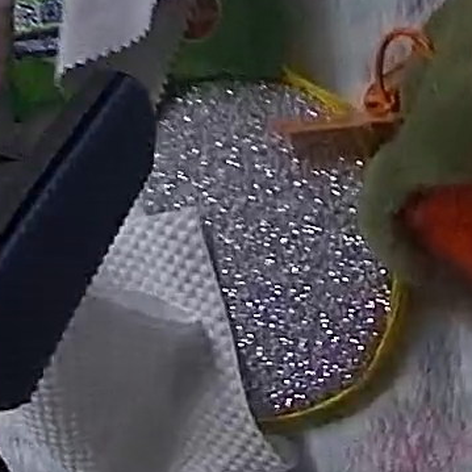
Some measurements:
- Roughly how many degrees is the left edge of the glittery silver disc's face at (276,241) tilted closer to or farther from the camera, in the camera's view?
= 30° farther
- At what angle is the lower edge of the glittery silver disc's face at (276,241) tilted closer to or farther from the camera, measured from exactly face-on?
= 2° farther
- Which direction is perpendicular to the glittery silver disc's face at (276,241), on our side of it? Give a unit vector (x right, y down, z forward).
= [-0.53, 0.02, -0.84]
